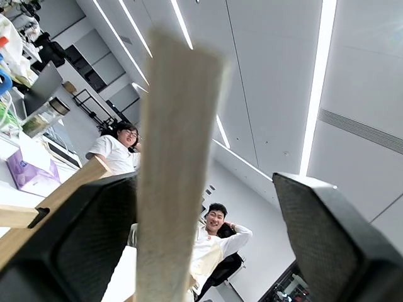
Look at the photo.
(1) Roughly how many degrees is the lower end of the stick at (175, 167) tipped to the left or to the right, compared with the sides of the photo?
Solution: Left by 6°.
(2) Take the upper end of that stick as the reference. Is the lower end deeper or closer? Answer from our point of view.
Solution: Deeper.
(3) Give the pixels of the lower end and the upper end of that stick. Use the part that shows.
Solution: (160, 301) and (189, 37)
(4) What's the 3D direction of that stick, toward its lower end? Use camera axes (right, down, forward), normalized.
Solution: x=-0.14, y=0.96, z=0.24
